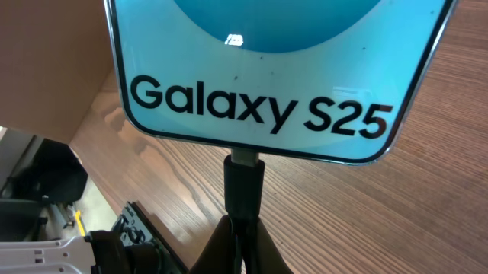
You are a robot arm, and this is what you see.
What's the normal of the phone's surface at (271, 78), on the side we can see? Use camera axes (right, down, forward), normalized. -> (-0.14, 0.46, -0.88)
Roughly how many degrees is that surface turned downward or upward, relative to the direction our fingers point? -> 3° downward.
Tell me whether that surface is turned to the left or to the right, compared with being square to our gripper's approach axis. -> To the left.
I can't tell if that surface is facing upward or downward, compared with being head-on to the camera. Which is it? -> Downward.
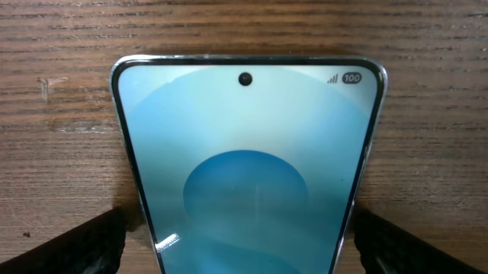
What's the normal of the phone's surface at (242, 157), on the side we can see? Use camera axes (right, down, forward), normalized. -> (-0.02, 0.48, -0.88)
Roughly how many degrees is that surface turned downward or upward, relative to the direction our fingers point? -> 3° downward.
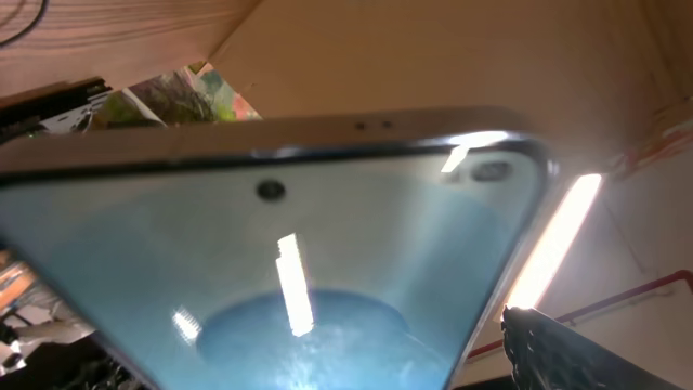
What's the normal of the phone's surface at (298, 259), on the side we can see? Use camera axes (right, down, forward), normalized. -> (0.11, 0.57, -0.81)
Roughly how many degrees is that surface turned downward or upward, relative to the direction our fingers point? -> 9° downward.
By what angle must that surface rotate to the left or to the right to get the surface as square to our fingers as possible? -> Turn it 7° to the left.
